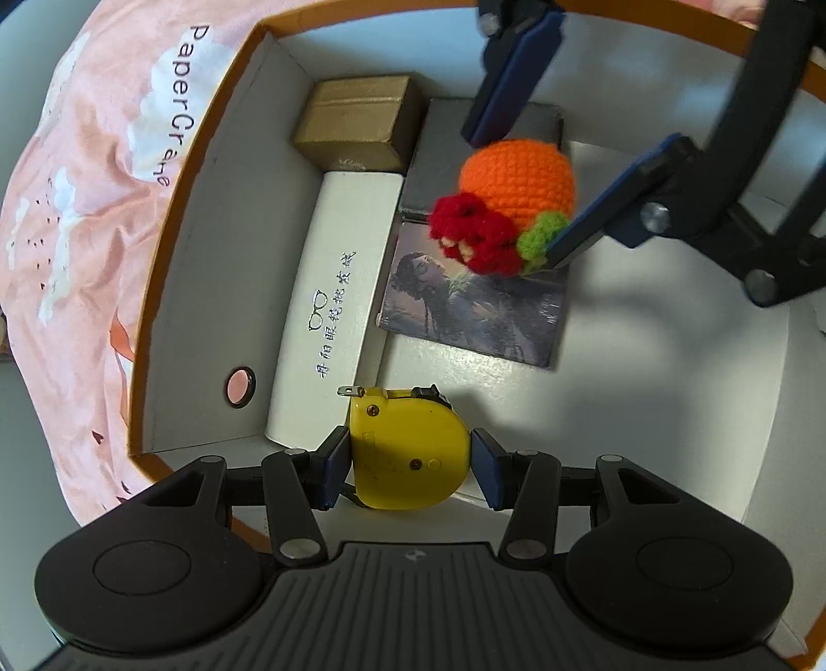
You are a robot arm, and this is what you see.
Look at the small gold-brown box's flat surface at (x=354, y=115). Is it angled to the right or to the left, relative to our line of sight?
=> left
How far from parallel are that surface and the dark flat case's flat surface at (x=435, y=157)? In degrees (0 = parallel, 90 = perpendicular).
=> 1 degree
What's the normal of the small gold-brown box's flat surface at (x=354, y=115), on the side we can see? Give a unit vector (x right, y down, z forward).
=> x=-0.33, y=-0.03, z=-0.94
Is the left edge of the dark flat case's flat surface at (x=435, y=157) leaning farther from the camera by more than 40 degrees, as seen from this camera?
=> no
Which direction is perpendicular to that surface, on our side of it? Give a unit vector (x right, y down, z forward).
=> x=-0.33, y=-0.02, z=-0.94
